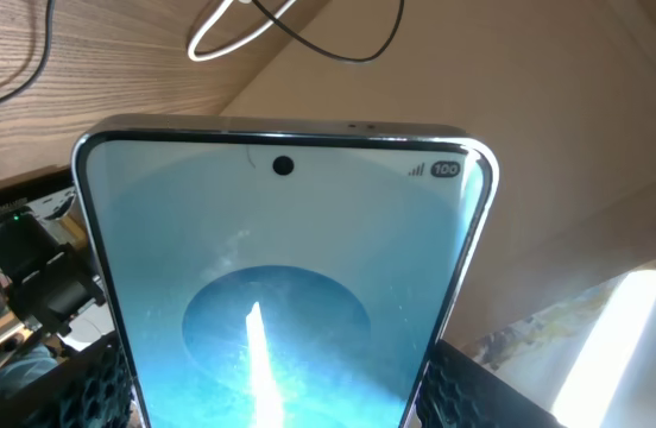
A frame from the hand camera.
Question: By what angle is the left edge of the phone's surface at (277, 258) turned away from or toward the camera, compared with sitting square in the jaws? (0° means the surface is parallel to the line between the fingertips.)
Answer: 1° away

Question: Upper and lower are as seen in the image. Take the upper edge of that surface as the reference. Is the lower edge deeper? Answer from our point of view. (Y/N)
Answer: Y

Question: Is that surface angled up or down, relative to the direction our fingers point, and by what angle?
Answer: 4° down

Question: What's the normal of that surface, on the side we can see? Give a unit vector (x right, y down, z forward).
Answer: [0.09, 0.50, -0.86]

